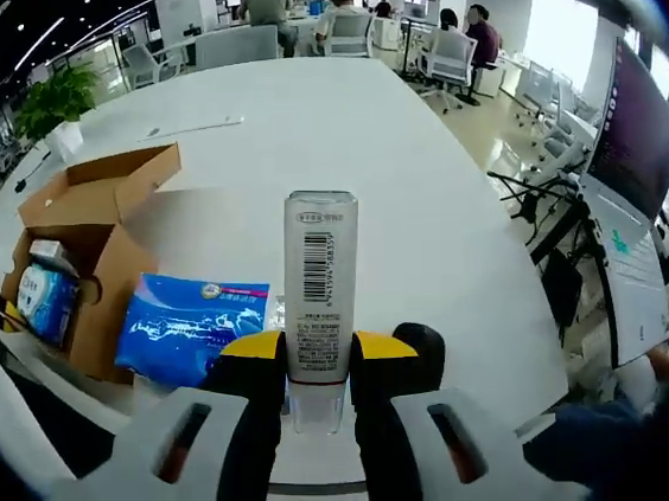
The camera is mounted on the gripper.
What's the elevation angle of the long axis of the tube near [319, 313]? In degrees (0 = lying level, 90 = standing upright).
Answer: 45 degrees.
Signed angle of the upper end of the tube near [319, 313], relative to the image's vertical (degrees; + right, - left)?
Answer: 2
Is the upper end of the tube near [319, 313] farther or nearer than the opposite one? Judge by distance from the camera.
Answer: Nearer.
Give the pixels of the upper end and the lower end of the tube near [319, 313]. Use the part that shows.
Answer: [322, 191] and [314, 433]
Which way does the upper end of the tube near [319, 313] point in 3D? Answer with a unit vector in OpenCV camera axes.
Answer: (0.03, -0.98, -0.21)
